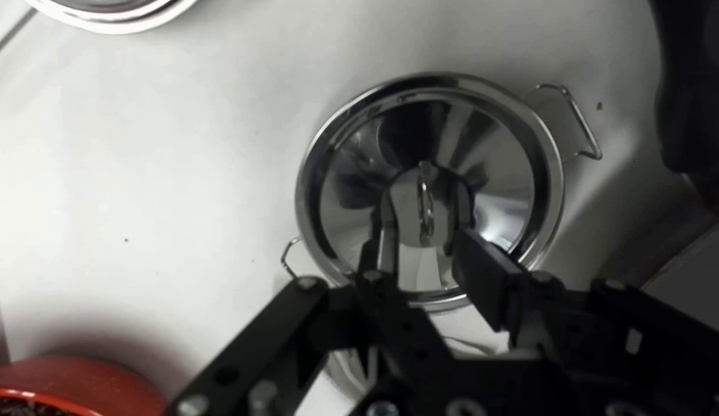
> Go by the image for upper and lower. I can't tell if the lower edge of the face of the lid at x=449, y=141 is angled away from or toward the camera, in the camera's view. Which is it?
away from the camera
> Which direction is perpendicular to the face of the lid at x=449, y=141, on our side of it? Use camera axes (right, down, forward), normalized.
x=-0.09, y=0.36, z=-0.93
